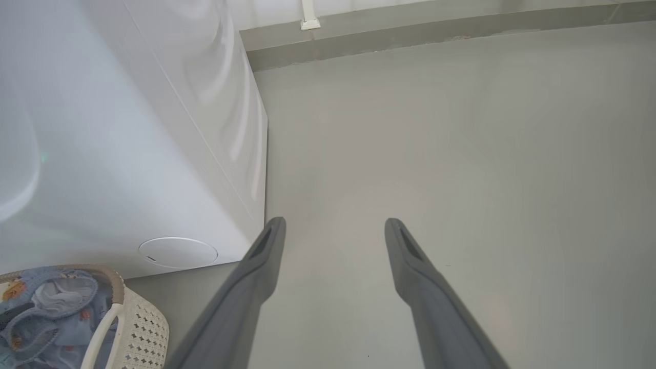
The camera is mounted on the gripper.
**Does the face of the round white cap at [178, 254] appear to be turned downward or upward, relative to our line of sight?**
Down

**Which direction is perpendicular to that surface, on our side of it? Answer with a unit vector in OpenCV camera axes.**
[0.12, 0.76, -0.63]

